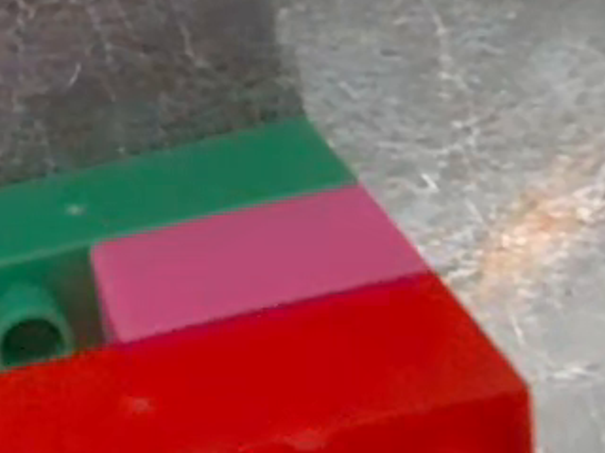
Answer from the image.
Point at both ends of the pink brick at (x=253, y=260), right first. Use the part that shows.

(x=416, y=221) and (x=98, y=297)

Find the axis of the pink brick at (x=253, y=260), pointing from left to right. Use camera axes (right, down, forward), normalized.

x=0.93, y=-0.23, z=0.28

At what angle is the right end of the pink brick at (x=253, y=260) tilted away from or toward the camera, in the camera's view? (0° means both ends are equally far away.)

14° away.

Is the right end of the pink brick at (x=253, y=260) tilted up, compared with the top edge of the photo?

Yes.

